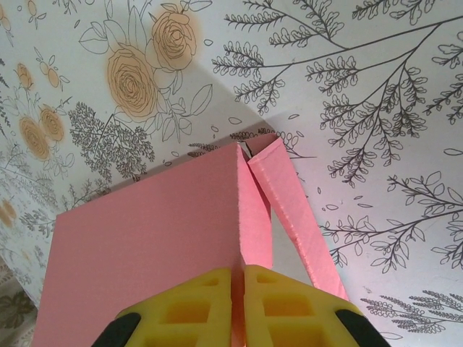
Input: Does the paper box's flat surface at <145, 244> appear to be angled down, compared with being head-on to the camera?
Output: No.
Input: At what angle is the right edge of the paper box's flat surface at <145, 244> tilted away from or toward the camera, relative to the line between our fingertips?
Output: Toward by 38 degrees.
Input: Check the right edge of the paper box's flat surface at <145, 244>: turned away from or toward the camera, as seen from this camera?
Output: Toward.
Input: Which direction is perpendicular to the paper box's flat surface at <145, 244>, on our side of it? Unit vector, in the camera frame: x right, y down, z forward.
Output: x=-0.62, y=-0.33, z=-0.71
